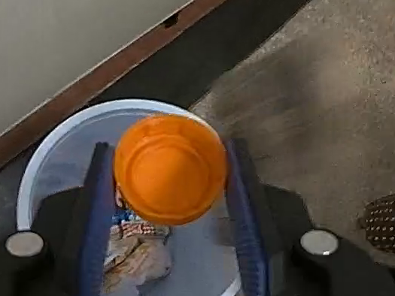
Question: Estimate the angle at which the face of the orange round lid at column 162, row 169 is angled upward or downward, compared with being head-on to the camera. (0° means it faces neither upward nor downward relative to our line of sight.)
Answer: up by 8°

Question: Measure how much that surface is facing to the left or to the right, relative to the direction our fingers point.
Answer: left by 1°

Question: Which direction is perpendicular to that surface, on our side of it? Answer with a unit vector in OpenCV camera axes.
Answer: (0.07, -0.18, -0.98)

